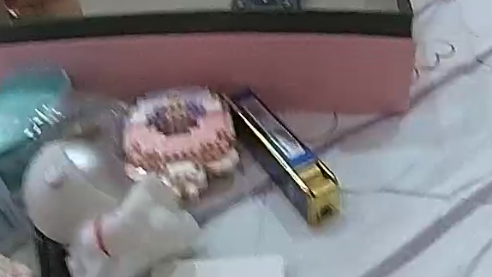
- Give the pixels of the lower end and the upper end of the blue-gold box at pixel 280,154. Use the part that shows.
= 332,216 and 228,92
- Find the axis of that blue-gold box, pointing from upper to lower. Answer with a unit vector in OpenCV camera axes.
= x=0.48, y=0.60, z=-0.64
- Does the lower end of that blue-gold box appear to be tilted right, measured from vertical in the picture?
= yes
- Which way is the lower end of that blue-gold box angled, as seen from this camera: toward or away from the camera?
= toward
